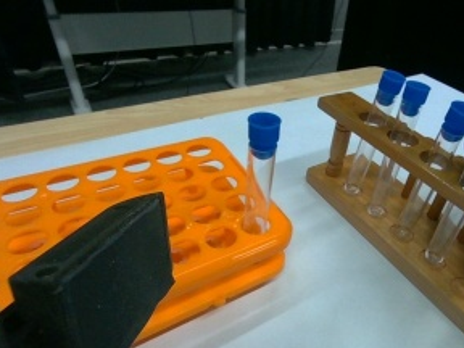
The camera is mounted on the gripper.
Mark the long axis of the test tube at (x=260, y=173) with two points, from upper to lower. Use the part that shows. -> (x=265, y=112) and (x=255, y=233)
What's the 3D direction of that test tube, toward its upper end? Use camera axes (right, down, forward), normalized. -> (0.02, -0.77, -0.63)
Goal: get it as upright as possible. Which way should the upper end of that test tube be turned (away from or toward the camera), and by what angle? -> Turn it away from the camera by 2°.
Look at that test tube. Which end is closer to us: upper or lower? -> Upper.
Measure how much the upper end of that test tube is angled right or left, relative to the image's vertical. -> Right by 5°.
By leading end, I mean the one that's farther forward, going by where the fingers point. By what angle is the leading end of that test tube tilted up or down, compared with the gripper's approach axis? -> Down by 66°.
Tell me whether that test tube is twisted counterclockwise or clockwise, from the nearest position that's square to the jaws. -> Clockwise.
